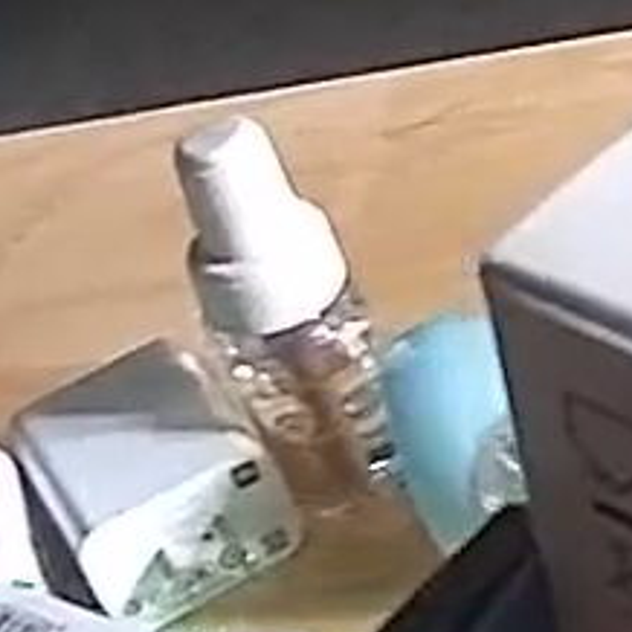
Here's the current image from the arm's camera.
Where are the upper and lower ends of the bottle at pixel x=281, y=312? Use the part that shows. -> x=208, y=124 and x=359, y=499
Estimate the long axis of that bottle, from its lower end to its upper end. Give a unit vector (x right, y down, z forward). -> [-0.35, -0.88, -0.34]
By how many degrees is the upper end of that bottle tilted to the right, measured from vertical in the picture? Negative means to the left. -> -22
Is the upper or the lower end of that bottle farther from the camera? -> lower
